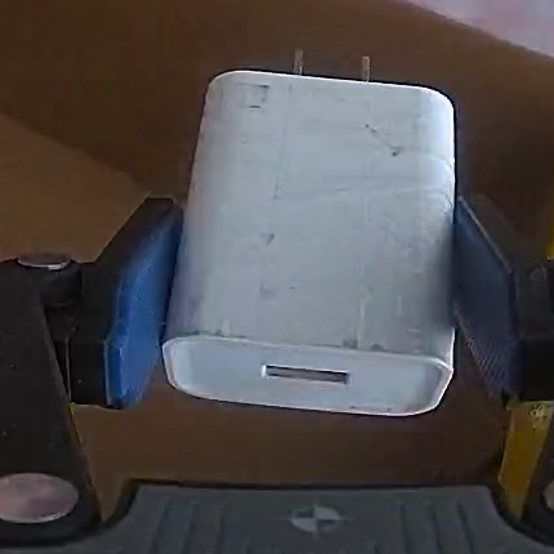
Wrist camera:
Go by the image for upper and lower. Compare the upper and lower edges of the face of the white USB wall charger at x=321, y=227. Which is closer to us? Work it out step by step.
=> Normal (right, down, forward): (0.04, -0.45, -0.89)
Result: The lower edge
